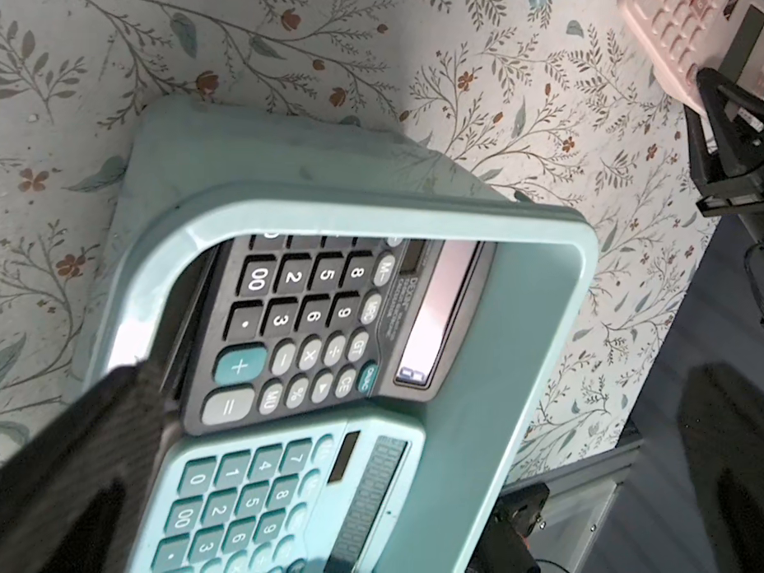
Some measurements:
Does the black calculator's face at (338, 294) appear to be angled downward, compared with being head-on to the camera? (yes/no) Yes.
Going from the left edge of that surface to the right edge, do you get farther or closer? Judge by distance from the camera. Farther.
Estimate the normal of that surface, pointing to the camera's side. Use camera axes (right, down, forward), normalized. [0.49, 0.59, -0.64]
